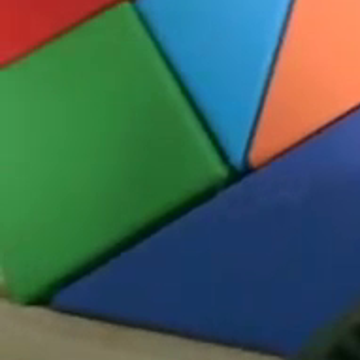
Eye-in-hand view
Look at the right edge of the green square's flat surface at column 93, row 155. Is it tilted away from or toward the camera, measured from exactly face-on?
toward
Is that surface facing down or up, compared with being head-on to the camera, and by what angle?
9° up
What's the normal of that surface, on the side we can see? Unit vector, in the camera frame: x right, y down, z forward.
[-0.41, -0.10, -0.91]
